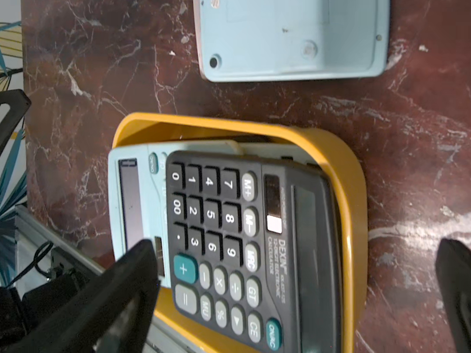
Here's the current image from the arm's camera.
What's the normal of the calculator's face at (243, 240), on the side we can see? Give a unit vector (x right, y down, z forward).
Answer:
(-0.63, 0.25, -0.74)
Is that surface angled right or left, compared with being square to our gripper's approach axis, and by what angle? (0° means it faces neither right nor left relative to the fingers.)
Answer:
left by 30 degrees
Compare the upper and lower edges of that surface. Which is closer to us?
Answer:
upper
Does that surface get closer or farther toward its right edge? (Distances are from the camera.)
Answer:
closer
